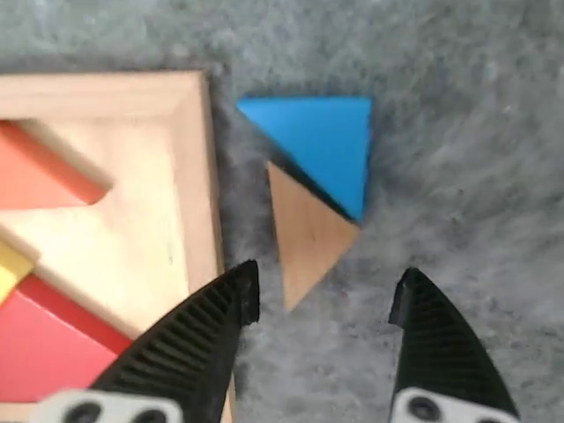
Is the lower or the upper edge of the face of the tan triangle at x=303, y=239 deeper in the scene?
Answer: the lower edge
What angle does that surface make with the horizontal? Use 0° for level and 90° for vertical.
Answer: 4 deg
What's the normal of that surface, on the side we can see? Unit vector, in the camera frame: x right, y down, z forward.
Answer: (-0.02, 0.34, -0.94)
